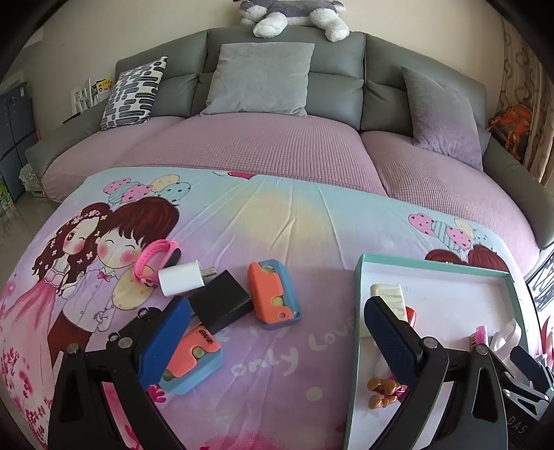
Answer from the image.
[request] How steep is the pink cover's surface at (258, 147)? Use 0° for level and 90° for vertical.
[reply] 3 degrees.
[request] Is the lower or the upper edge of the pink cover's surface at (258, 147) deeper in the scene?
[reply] The upper edge.
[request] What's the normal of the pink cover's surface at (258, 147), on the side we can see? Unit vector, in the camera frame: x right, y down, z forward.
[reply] [0.04, -0.68, -0.73]
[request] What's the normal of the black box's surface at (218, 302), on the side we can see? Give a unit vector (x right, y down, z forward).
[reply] [0.01, -0.65, -0.76]
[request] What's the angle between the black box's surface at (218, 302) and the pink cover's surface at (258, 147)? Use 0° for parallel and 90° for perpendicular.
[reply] 3 degrees.
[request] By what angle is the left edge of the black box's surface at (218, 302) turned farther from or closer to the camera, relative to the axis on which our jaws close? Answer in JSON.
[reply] {"direction": "none", "degrees": 0}
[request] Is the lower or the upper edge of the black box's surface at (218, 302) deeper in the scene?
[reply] The upper edge.
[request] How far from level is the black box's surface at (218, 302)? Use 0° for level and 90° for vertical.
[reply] 6 degrees.
